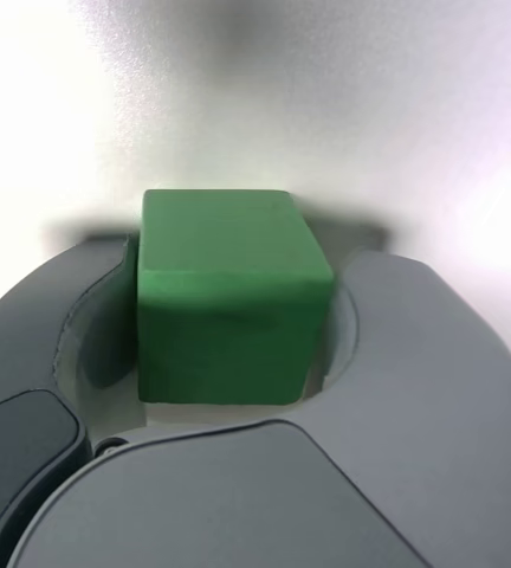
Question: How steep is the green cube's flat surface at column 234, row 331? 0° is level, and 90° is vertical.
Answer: 3 deg

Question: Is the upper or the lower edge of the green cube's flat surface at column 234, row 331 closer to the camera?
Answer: upper

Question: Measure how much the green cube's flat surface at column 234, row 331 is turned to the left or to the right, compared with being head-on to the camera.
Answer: right by 8 deg

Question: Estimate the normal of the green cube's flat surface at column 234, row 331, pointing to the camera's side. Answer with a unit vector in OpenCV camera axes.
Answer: (0.15, 0.53, -0.84)

